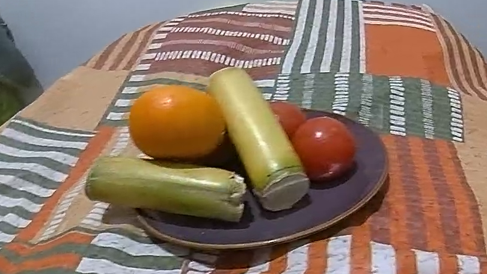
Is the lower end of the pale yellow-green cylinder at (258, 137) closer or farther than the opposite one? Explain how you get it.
Ends: lower (289, 207); upper (224, 68)
Axis, upper to lower (right, down, forward): (0.33, 0.78, -0.54)
Result: closer
